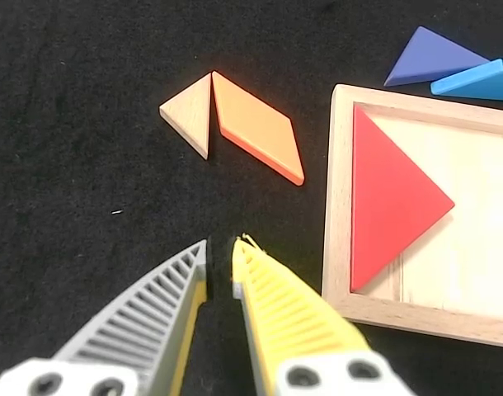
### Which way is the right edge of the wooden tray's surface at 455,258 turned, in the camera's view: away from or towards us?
away

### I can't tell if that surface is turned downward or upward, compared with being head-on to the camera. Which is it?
up

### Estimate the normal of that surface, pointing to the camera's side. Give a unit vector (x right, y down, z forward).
[0.18, -0.35, -0.92]

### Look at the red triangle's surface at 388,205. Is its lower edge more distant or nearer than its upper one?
nearer

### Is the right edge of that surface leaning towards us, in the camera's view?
no

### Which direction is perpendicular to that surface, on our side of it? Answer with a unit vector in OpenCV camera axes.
[0.09, -0.38, -0.92]

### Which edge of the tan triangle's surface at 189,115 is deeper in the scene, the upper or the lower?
upper

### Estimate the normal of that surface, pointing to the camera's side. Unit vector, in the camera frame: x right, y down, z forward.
[0.09, -0.36, -0.93]

